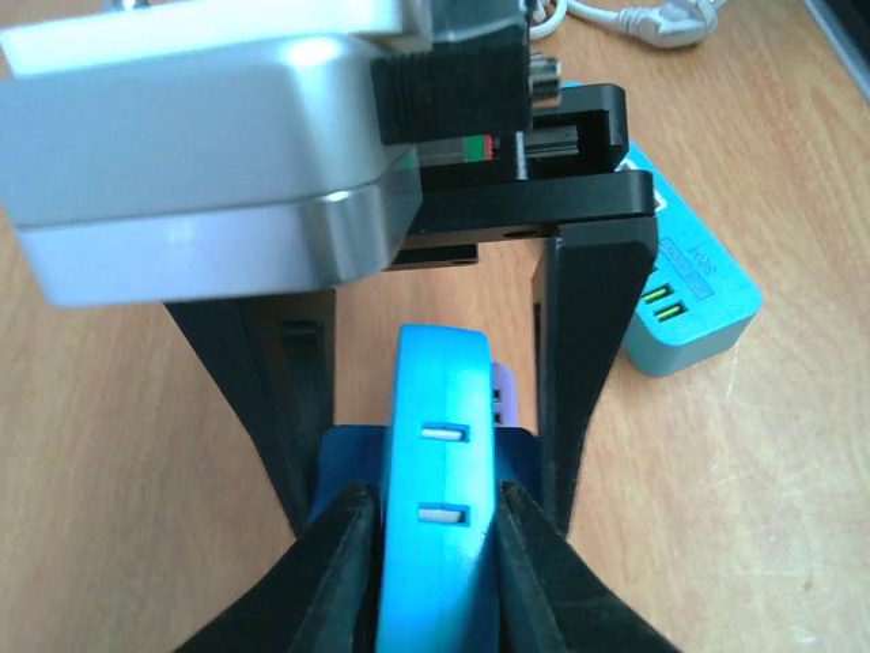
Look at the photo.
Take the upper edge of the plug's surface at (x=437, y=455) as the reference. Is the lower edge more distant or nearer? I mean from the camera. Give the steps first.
Normal (right, down, forward): [0.03, -0.57, -0.82]
Result: Nearer.
